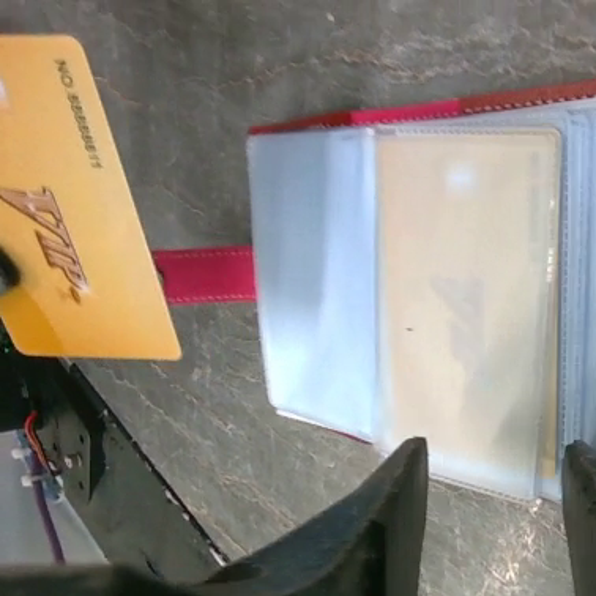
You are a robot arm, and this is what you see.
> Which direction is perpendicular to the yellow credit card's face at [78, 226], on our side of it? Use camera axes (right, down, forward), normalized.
[-0.42, 0.37, -0.83]
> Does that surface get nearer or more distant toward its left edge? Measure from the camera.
More distant
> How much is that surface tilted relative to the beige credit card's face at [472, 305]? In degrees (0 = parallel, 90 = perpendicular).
30°
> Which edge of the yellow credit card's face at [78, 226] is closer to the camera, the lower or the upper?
The upper edge
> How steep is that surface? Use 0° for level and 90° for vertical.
31°
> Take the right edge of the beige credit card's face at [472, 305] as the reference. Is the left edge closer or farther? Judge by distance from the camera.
Farther
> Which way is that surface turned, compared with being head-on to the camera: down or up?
Down
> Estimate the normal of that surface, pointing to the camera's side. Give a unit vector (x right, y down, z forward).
[-0.80, 0.13, -0.58]
